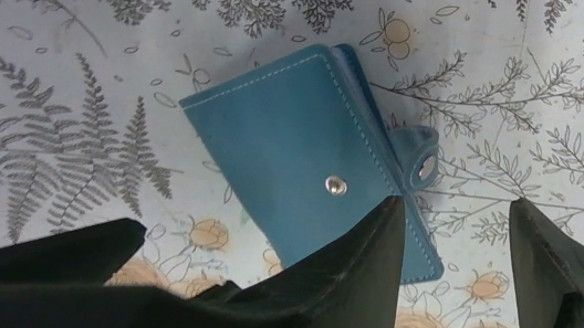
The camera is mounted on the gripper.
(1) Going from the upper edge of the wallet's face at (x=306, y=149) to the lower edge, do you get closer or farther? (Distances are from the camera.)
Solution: Farther.
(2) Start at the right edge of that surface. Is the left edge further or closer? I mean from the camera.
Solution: Further.
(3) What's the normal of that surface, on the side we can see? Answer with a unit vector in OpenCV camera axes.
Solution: (-0.51, 0.50, -0.70)
